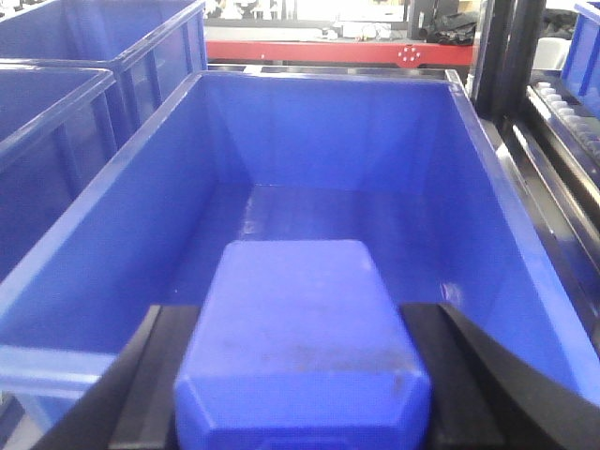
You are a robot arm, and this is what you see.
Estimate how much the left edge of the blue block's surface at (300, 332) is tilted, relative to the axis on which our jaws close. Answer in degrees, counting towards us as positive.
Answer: -1
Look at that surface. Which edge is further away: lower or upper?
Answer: Upper
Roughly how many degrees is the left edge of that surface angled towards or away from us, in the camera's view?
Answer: 1 degree towards
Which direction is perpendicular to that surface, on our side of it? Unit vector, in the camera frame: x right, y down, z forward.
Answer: (0.01, -0.92, -0.40)
